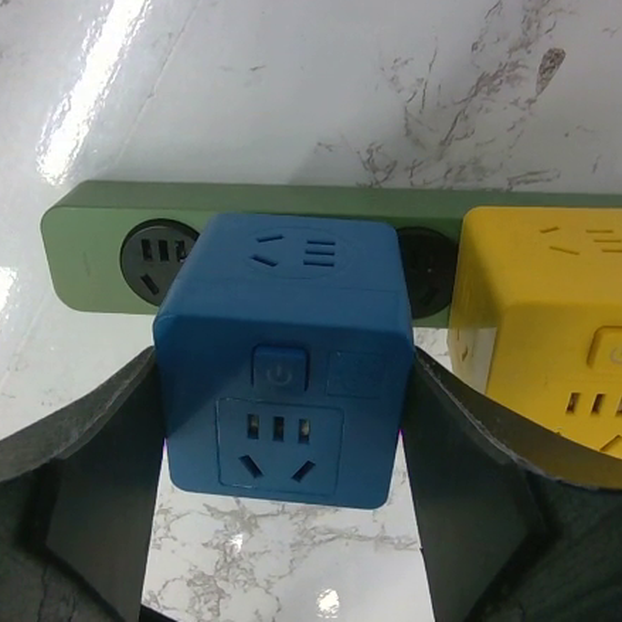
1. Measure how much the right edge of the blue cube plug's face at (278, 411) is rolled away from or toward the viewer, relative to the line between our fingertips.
toward by 6 degrees
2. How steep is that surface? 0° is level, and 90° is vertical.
1 degree
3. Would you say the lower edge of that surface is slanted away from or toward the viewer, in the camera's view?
away
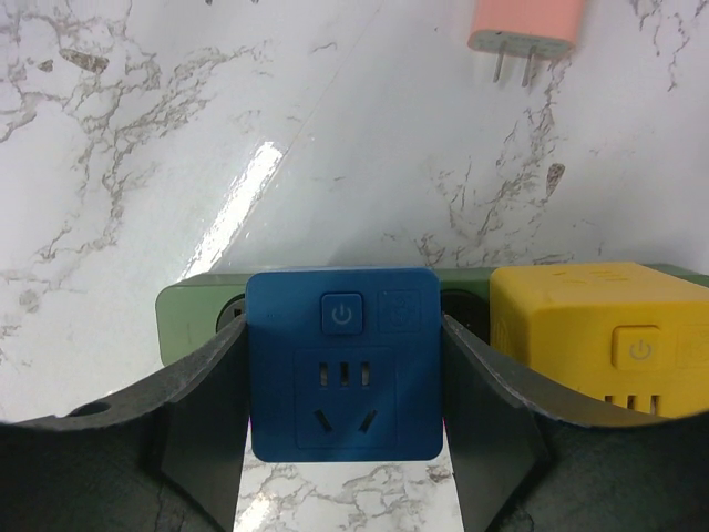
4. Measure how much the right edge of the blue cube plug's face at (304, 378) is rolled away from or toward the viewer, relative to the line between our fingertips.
toward by 3 degrees
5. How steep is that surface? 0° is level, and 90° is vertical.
6 degrees
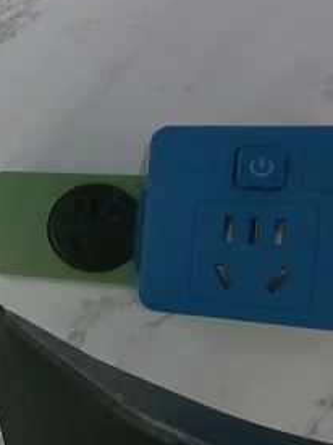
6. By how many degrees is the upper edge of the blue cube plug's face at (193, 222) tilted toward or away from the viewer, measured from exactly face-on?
away by 6 degrees
